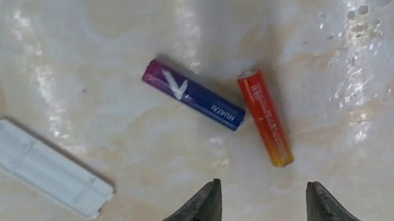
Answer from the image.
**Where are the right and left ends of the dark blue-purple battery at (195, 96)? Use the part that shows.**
(242, 121) and (146, 69)

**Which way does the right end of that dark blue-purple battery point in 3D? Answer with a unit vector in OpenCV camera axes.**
[0.88, 0.48, 0.07]

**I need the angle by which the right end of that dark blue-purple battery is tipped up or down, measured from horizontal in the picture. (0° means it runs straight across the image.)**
29° down

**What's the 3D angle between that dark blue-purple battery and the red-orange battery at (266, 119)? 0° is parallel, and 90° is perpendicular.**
37°

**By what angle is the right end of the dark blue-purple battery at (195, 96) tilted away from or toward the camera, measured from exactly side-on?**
3° away from the camera

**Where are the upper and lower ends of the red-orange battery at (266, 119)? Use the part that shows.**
(246, 72) and (285, 165)

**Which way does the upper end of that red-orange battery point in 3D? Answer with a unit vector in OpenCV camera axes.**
[-0.42, -0.87, -0.26]

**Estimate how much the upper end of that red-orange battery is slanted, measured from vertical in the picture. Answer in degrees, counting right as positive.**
-23

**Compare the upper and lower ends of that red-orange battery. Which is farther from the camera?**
the lower end

